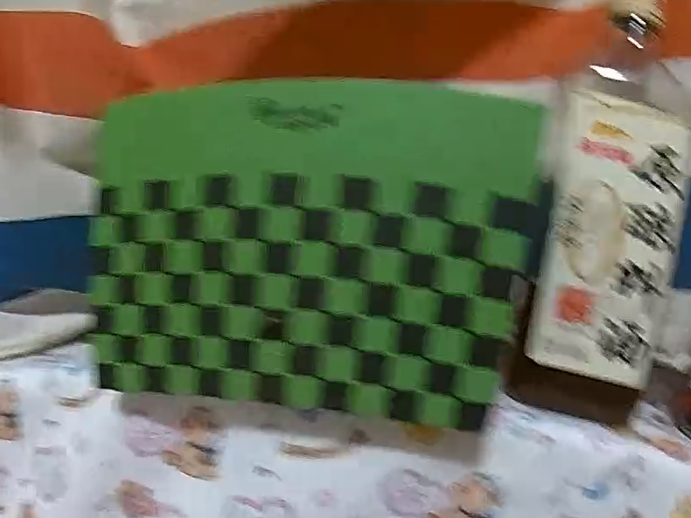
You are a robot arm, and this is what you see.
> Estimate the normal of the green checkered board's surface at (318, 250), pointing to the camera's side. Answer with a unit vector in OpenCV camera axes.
x=-0.19, y=0.03, z=-0.98
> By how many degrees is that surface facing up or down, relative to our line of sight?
Down by 1 deg.
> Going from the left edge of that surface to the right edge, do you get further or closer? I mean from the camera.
Closer.
